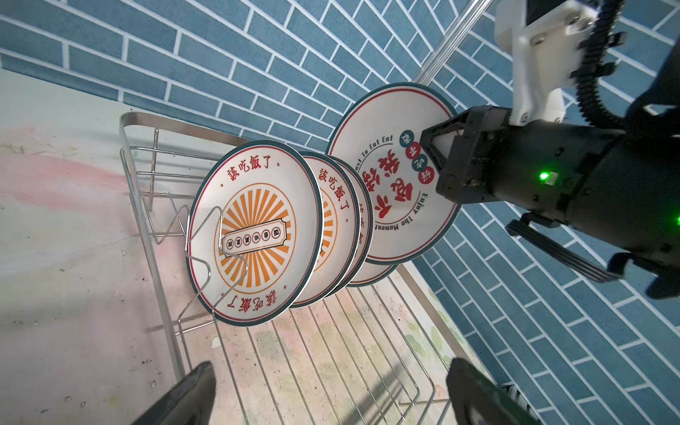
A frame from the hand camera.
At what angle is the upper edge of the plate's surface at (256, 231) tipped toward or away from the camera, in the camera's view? 12 degrees away.
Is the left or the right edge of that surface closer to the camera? Right.
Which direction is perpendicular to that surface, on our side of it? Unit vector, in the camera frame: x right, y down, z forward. [-0.38, -0.22, -0.90]
